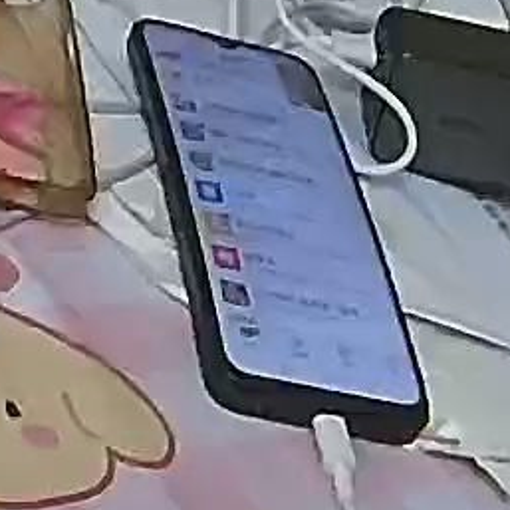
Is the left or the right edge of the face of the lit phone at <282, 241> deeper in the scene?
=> right
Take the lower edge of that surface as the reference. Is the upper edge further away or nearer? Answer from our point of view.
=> further away
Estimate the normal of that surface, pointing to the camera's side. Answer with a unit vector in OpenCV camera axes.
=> (0.43, -0.71, -0.56)
